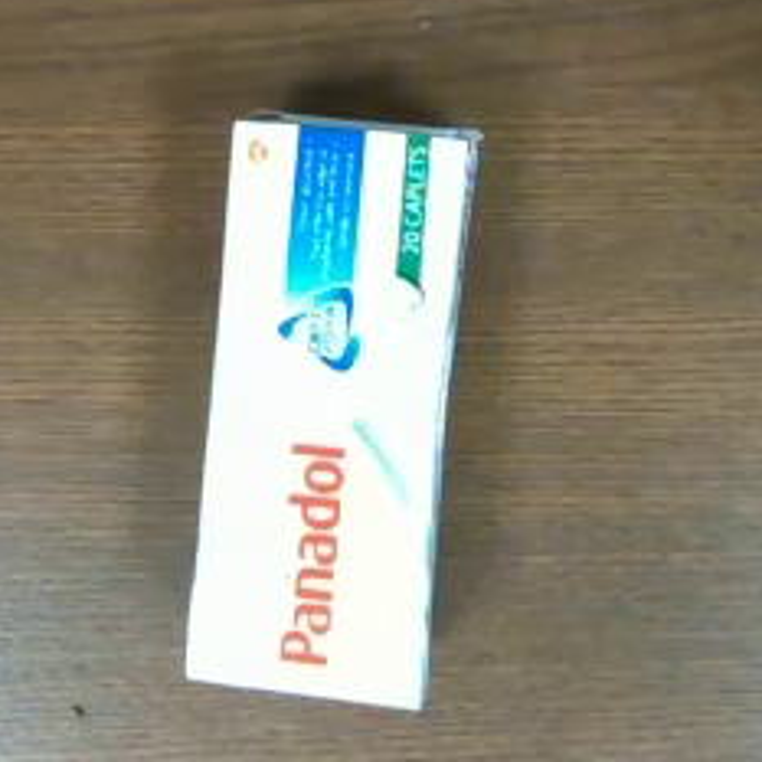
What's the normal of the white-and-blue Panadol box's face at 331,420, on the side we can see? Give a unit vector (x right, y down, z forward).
[-0.01, 0.16, -0.99]

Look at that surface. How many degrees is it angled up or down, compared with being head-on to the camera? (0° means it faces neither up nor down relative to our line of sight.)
11° down

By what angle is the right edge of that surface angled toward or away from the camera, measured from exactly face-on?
3° toward the camera

